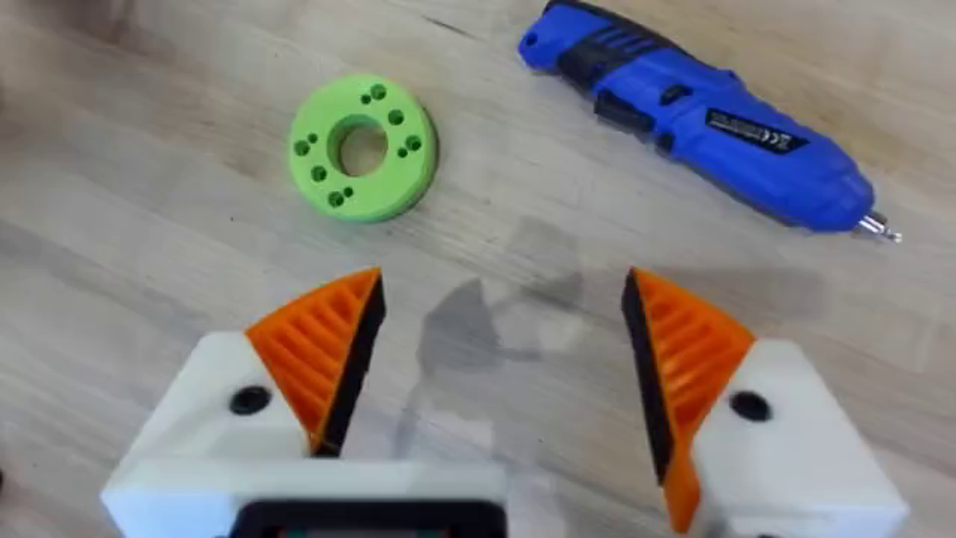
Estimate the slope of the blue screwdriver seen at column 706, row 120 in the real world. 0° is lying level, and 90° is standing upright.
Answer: 7 degrees
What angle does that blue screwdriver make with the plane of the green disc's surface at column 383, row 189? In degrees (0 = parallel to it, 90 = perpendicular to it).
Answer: 6 degrees
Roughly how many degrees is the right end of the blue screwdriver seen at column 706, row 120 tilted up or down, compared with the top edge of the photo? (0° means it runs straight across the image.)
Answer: 33 degrees down
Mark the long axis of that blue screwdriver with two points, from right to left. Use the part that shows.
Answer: column 897, row 244 and column 537, row 11
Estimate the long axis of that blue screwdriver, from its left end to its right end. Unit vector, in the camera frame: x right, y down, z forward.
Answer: (0.75, 0.61, -0.24)
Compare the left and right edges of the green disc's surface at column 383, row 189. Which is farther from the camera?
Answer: left
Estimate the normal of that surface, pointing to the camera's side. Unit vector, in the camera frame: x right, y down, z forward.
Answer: (-0.13, -0.04, -0.99)
